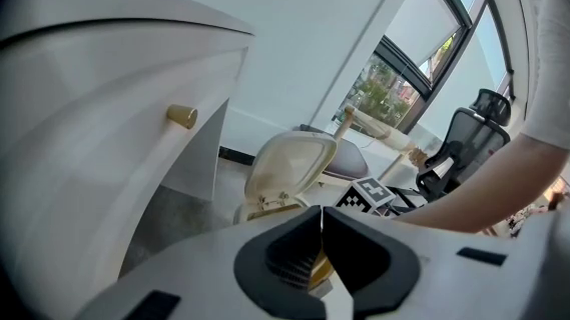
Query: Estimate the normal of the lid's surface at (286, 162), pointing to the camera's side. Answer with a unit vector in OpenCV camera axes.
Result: x=0.38, y=0.80, z=-0.46
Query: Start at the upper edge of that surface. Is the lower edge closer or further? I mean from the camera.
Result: Further.
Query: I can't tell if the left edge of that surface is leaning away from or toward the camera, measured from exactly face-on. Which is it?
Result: Toward.
